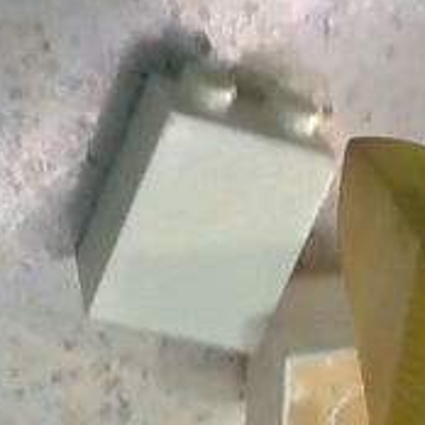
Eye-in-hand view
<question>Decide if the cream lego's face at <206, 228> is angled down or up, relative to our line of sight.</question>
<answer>Down</answer>
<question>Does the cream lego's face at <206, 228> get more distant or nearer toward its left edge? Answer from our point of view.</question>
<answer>Nearer</answer>
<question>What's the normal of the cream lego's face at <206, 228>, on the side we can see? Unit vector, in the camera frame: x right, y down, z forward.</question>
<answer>[0.24, 0.55, -0.80]</answer>
